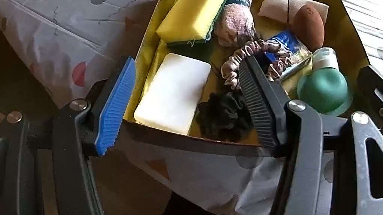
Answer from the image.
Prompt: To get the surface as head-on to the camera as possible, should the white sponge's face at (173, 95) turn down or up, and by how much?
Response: Turn it 29° down.

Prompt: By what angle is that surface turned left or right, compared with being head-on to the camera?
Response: 0°.

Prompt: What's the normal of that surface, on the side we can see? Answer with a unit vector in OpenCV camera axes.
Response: [0.05, -0.43, -0.90]

